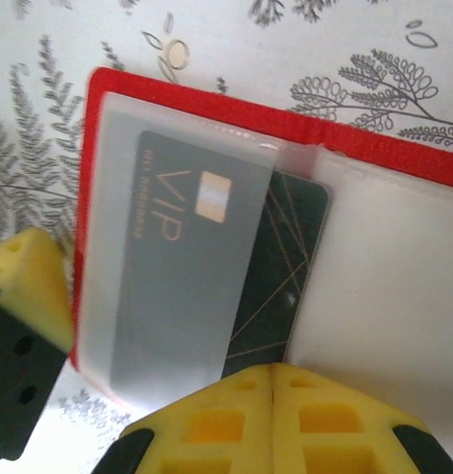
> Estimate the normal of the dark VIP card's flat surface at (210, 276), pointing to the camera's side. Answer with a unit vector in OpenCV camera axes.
[-0.56, 0.18, -0.81]
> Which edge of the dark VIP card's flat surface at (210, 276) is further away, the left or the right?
The left edge
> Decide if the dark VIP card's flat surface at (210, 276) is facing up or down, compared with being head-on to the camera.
Down
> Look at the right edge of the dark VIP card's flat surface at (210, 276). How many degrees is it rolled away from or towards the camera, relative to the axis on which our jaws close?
28° towards the camera
